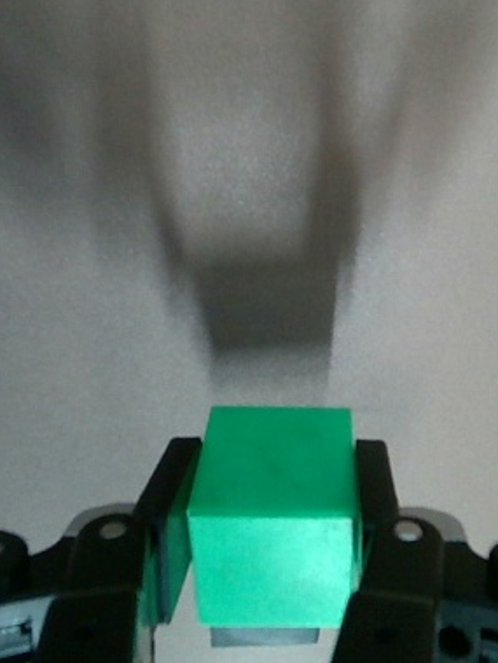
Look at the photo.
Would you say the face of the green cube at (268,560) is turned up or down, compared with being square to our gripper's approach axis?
Down
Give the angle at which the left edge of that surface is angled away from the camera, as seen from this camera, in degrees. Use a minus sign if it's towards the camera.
6
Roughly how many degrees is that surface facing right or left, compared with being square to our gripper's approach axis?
1° left
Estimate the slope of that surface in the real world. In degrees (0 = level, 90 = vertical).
16°
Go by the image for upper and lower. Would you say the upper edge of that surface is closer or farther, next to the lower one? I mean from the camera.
Closer
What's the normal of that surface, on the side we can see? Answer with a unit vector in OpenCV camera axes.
[-0.11, 0.40, -0.91]
